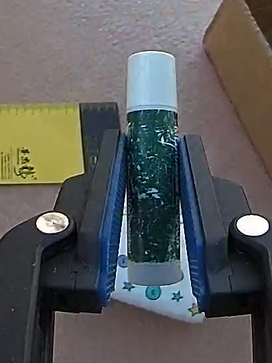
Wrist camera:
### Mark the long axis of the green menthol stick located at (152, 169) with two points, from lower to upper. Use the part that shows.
(155, 285) and (149, 51)

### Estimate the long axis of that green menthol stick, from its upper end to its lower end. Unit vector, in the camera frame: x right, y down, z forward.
x=0.02, y=1.00, z=-0.07

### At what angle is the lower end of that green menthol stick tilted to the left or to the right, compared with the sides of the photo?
2° right

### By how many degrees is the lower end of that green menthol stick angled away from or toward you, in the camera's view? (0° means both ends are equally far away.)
6° toward

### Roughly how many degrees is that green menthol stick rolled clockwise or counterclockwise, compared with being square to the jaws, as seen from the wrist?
2° CCW

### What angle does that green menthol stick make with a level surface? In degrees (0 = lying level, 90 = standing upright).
10°

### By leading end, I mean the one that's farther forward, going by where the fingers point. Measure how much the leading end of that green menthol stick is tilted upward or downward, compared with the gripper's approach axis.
51° up

